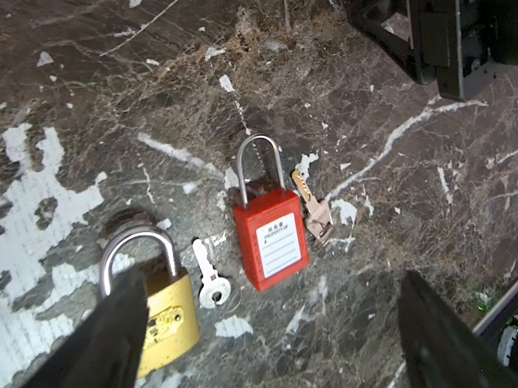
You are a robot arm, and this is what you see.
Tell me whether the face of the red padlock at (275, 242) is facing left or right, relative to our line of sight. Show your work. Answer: Normal (right, down, forward): x=0.45, y=0.26, z=-0.86
Result: Right
